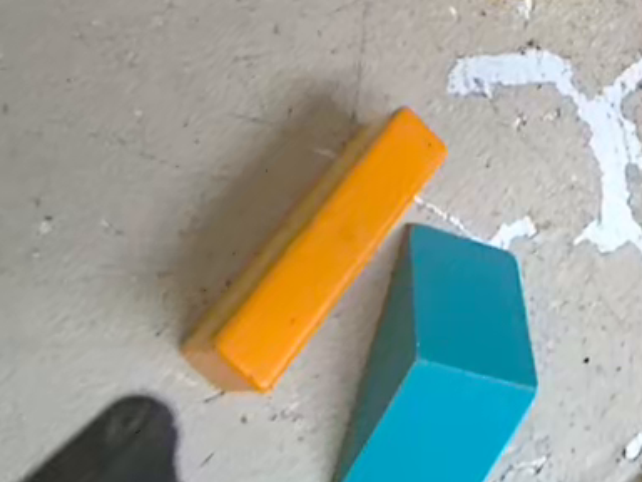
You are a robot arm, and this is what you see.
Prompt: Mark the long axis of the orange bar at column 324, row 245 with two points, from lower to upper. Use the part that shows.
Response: column 211, row 382 and column 425, row 122

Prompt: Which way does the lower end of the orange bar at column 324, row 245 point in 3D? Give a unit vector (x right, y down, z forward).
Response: (-0.63, 0.73, -0.25)

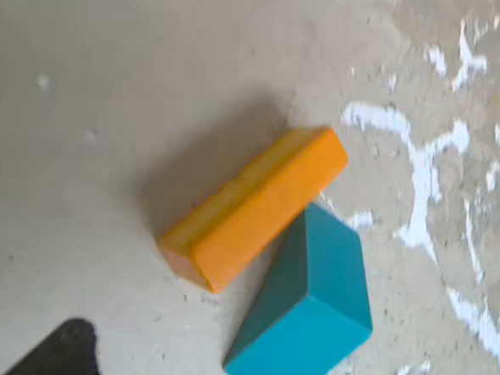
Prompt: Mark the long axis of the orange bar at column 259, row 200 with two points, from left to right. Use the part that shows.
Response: column 175, row 276 and column 335, row 132

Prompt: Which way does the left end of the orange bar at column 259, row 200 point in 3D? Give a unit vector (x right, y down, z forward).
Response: (-0.74, 0.59, -0.32)

